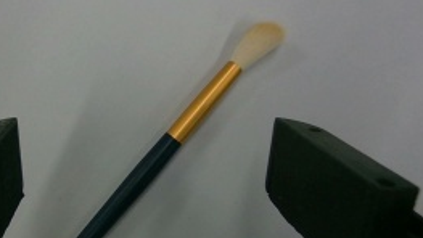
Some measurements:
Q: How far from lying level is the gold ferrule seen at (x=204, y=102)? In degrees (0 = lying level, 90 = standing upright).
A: 0°
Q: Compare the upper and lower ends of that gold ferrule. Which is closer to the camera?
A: The lower end
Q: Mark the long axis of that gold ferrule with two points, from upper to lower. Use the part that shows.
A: (x=236, y=64) and (x=173, y=138)
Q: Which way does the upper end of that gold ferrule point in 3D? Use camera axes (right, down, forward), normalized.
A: x=0.63, y=-0.76, z=0.15
